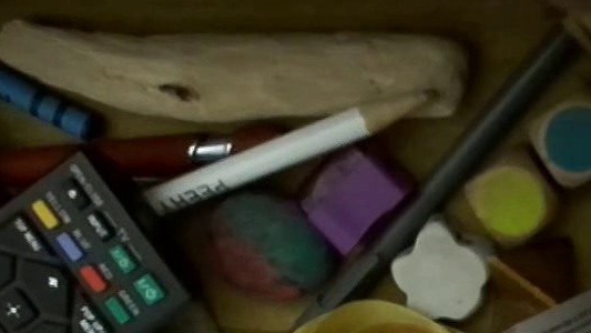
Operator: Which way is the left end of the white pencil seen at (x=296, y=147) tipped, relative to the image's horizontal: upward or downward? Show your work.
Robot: Ends: left (x=149, y=205); right (x=435, y=93)
Result: down
